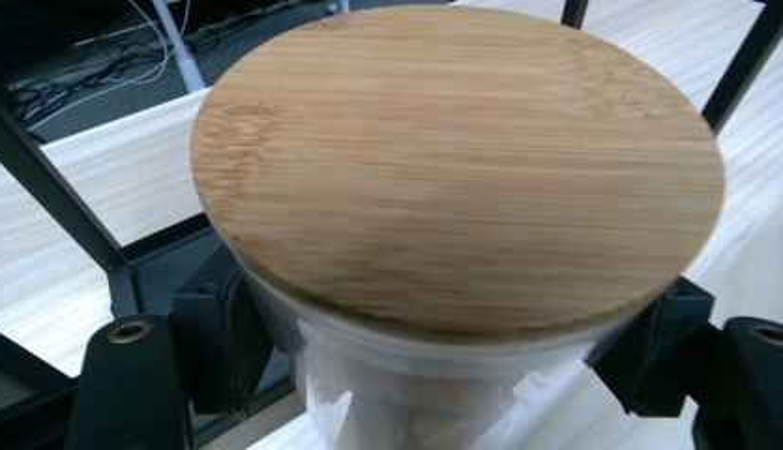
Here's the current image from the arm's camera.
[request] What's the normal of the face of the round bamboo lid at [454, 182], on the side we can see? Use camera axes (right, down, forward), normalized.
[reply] [0.01, -0.58, -0.82]
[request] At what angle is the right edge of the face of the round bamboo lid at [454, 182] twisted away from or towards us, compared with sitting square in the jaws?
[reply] 0 degrees.
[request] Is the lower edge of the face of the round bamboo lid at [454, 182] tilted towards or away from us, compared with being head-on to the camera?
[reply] Towards.
